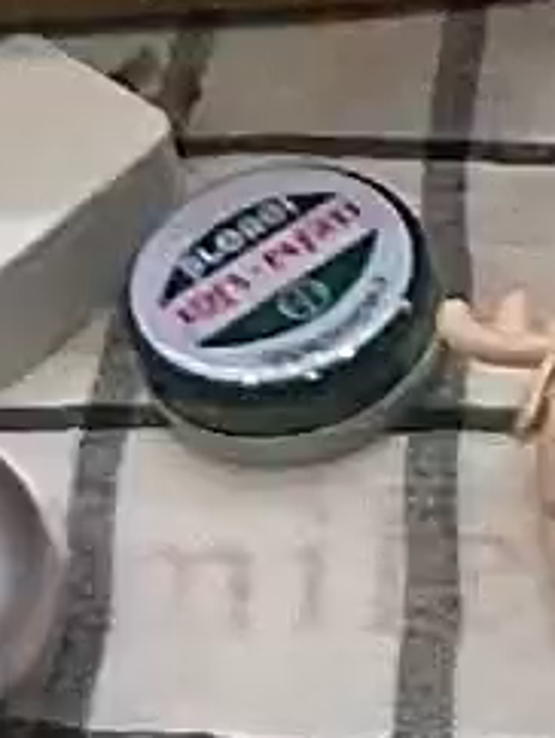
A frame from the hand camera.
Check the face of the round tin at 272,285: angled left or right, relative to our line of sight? left
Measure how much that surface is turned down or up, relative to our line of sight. up by 41 degrees
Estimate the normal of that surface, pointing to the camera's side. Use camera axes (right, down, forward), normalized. (-0.19, -0.62, -0.76)
